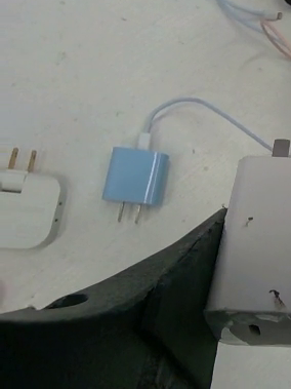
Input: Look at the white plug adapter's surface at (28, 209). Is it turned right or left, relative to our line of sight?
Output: Left
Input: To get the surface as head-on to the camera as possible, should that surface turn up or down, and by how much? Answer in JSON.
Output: {"turn": "down", "degrees": 6}
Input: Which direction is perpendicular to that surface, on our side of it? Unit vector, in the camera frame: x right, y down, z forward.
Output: x=-0.13, y=-0.12, z=-0.98
